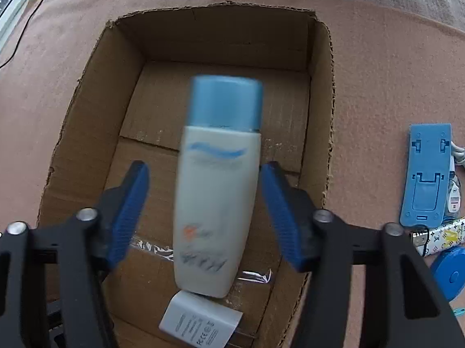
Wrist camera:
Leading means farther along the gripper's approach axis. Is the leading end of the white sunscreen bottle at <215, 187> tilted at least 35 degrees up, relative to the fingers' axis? yes
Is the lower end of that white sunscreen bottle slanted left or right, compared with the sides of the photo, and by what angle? left by 4 degrees
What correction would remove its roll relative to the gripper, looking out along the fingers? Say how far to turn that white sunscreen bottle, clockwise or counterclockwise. turn it counterclockwise by 4 degrees
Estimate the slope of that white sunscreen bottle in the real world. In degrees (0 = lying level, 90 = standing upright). 6 degrees
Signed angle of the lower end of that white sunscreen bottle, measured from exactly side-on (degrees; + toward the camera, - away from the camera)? -4
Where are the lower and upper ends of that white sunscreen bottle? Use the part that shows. <206, 296> and <221, 76>
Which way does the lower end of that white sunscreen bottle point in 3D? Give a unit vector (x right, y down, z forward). (-0.05, 1.00, 0.00)
